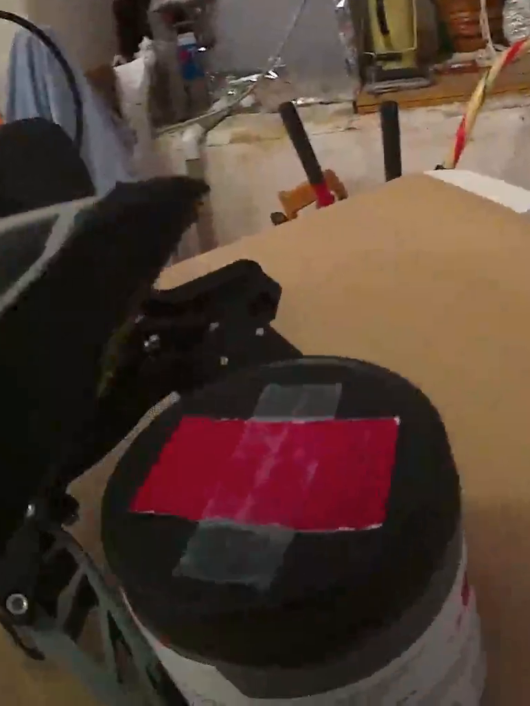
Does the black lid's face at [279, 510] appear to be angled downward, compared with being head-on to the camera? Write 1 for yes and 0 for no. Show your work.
Normal (right, down, forward): (-0.22, -0.77, -0.60)
Result: 0
